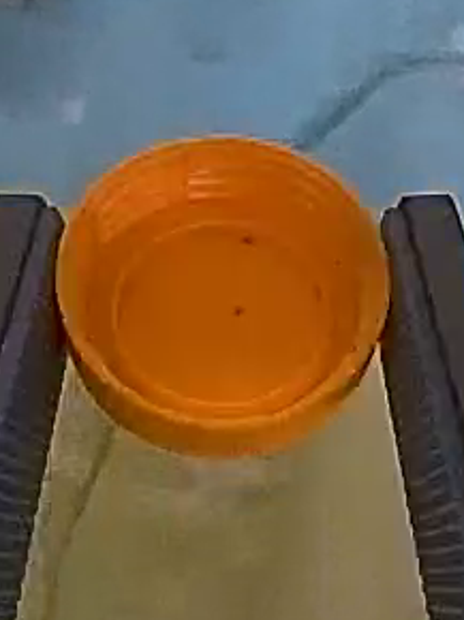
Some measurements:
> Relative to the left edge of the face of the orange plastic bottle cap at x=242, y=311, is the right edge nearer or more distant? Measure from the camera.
nearer
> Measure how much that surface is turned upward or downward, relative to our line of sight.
19° up
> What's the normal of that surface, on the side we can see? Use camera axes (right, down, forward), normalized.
(-0.16, -0.32, -0.93)
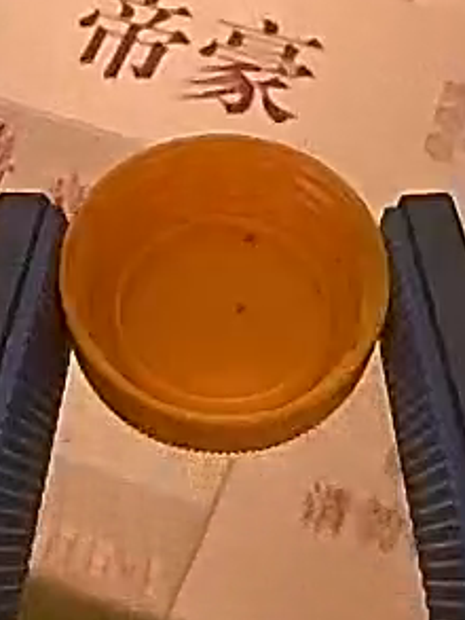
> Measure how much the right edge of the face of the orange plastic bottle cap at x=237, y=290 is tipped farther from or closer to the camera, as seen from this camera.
3° closer
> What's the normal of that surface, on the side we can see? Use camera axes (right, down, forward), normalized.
(-0.05, -0.30, -0.95)
